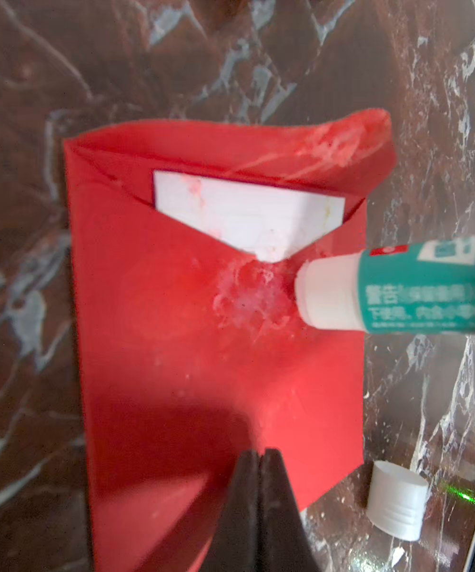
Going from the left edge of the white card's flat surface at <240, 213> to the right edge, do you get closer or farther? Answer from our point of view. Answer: farther
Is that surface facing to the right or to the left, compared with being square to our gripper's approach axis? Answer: to the right
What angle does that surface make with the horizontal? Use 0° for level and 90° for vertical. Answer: 5°
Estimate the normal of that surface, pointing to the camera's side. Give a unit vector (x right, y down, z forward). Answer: [0.58, 0.13, -0.80]
